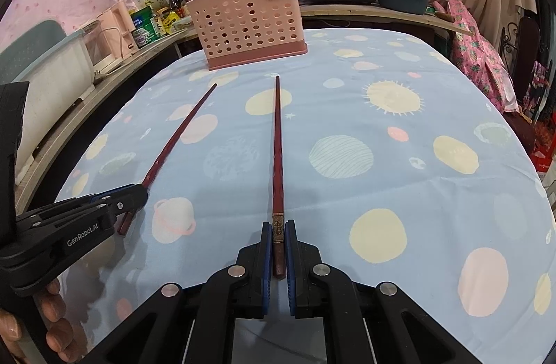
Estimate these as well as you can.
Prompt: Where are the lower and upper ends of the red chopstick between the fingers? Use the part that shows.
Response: (x=279, y=279) and (x=277, y=75)

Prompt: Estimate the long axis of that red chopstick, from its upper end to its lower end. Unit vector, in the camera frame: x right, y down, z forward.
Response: [0.01, 0.77, -0.64]

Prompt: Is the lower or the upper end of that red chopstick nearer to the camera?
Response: the lower end

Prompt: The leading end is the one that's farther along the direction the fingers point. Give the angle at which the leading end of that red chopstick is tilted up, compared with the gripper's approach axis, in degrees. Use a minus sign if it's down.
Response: 34

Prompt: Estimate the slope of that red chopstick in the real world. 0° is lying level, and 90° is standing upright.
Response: 2°

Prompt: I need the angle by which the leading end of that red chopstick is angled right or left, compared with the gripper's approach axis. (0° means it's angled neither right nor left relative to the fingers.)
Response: 1° left

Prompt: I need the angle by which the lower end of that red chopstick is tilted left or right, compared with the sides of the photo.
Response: 1° right

